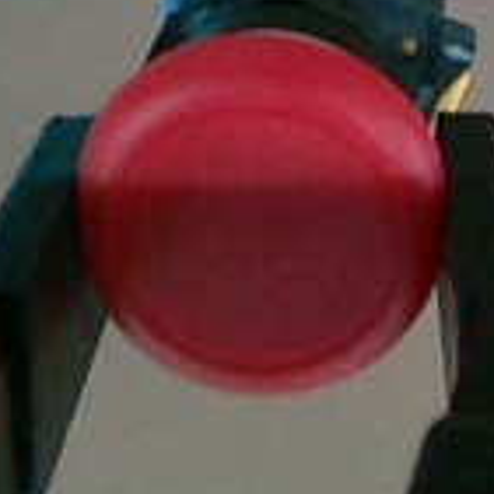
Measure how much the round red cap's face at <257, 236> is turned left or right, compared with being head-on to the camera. Left by 8°
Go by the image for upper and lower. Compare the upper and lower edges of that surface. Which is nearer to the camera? Upper
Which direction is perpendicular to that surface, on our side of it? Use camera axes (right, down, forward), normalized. x=-0.13, y=0.51, z=-0.85
